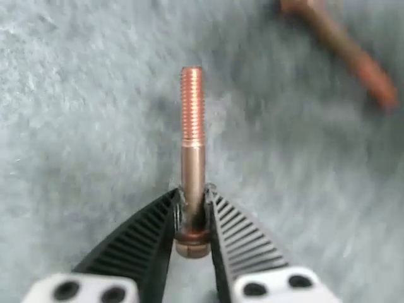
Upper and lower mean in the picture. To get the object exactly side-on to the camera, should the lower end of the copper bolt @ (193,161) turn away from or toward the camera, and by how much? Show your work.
Ends: lower (193,257); upper (193,67)
Axis, upper to lower (right, down, forward): [0.00, 1.00, 0.03]
Result: turn it 4 degrees toward the camera
